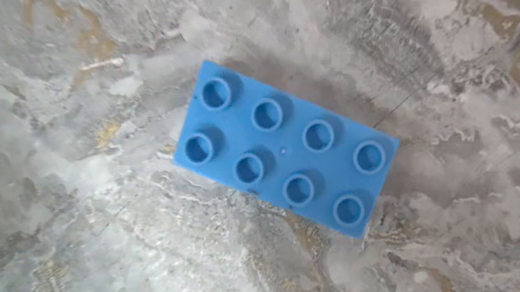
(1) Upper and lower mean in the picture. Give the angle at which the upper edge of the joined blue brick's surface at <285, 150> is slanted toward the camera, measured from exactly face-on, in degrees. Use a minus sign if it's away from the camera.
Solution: 4
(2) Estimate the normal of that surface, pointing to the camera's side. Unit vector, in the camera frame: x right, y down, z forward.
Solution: [-0.14, 0.07, -0.99]
